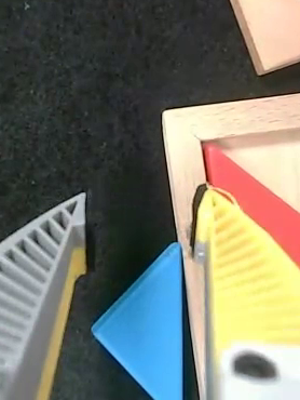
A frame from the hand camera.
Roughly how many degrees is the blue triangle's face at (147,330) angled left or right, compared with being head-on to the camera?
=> 3° right.
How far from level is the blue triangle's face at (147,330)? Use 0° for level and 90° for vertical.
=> 5°.
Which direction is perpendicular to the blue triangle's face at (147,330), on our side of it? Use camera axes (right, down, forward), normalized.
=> x=0.07, y=-0.09, z=-0.99
